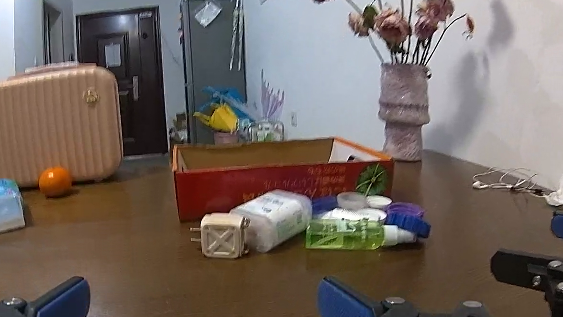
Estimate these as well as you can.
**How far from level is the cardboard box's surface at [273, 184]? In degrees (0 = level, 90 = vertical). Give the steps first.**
Normal (right, down, forward): x=0.28, y=0.23, z=-0.93
Up: x=-0.01, y=-0.98, z=-0.20
Result: 87°

